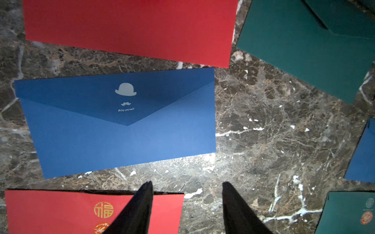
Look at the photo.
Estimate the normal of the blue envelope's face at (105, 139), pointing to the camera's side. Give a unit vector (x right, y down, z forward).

[0.18, 0.24, -0.95]

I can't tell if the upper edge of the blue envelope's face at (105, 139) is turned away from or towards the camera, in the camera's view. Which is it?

Towards

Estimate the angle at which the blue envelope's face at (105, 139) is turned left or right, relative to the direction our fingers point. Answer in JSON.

{"direction": "right", "degrees": 9}

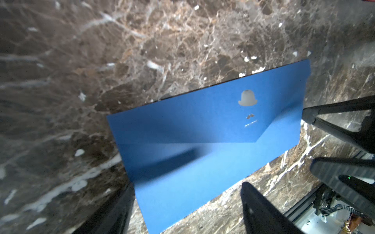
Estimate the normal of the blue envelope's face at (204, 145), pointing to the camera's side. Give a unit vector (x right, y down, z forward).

[0.45, 0.27, -0.85]

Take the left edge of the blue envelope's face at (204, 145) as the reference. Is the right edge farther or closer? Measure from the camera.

Farther

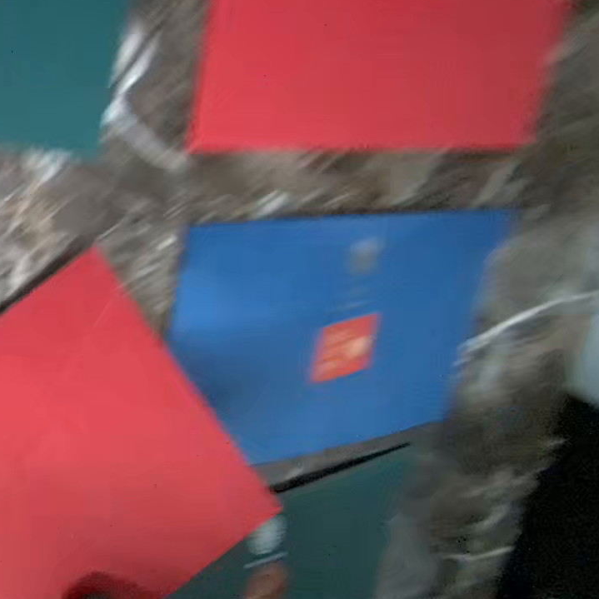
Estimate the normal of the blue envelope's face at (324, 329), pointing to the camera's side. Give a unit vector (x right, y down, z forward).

[0.84, 0.20, -0.51]

